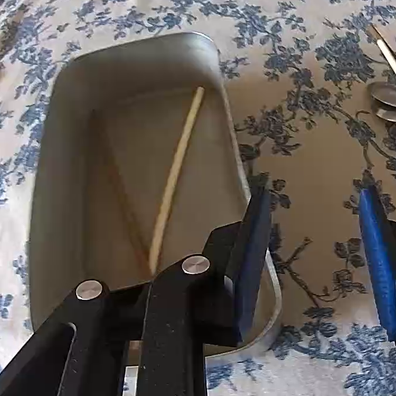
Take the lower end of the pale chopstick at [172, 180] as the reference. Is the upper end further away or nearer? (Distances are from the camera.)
Further away.
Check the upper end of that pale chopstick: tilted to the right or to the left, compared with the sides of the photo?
To the right.
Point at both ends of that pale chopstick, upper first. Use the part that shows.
[201, 87] and [149, 274]
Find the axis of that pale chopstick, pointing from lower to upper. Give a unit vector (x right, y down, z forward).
[0.22, -0.89, 0.40]
